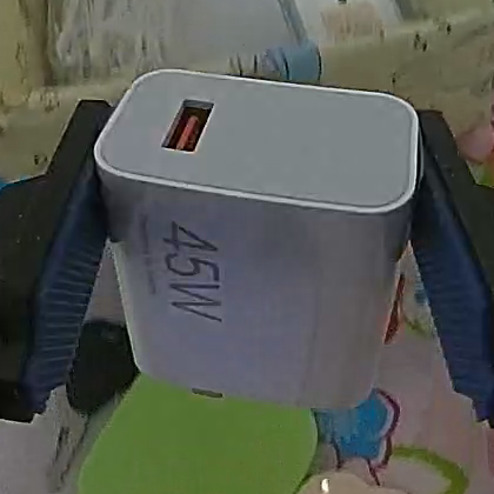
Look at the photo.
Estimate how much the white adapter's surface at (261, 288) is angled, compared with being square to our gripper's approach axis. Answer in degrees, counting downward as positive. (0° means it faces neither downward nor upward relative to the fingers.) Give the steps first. Normal (right, down, forward): (-0.18, 0.72, -0.67)
Fingers: (0.00, -0.65, 0.76)
Result: 7
